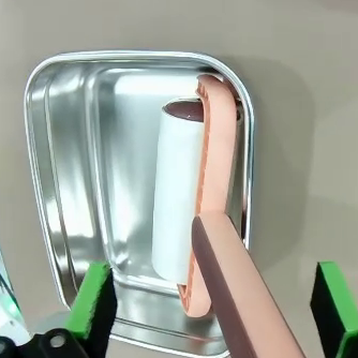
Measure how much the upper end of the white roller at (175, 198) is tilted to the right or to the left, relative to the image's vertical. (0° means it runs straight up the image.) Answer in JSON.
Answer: {"direction": "right", "degrees": 4}
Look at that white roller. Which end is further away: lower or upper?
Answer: the lower end
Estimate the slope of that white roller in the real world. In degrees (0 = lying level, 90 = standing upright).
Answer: 0 degrees
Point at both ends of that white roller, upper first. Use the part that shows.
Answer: (182, 113) and (169, 284)
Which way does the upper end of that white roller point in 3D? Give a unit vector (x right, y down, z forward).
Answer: x=0.07, y=-0.91, z=-0.40
